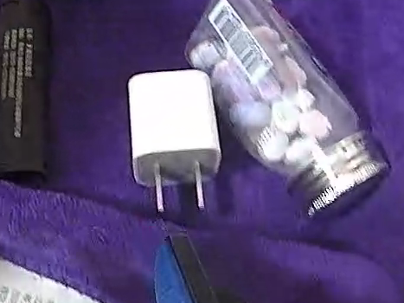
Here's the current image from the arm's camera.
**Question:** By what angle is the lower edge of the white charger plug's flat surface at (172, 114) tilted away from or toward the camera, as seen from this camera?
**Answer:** 29 degrees toward.

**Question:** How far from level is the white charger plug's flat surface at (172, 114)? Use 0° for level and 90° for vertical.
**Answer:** 4 degrees.

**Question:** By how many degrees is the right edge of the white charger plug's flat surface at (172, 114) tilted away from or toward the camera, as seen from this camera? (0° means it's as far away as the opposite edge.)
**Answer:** 3 degrees toward.

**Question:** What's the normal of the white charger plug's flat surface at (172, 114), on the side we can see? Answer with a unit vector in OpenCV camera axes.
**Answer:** [0.01, -0.42, -0.91]

